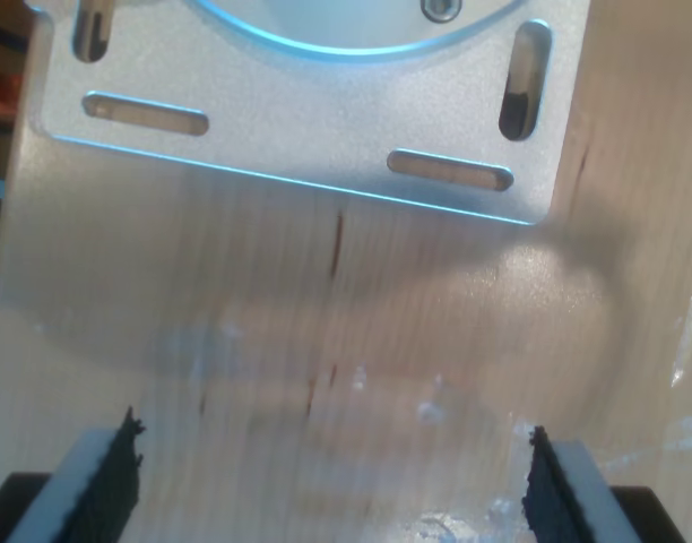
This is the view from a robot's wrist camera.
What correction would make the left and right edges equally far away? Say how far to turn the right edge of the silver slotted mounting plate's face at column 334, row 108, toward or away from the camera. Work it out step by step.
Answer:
Normal (right, down, forward): (0.02, 0.08, -1.00)
Result: 0 degrees.
